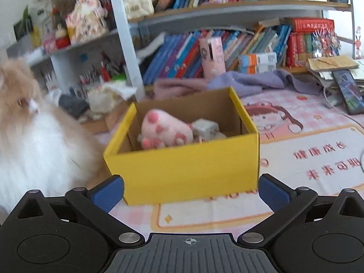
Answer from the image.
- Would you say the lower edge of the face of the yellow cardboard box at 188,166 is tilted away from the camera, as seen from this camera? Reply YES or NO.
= YES
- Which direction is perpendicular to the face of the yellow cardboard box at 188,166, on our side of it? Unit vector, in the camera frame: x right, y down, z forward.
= x=-0.02, y=0.53, z=-0.85
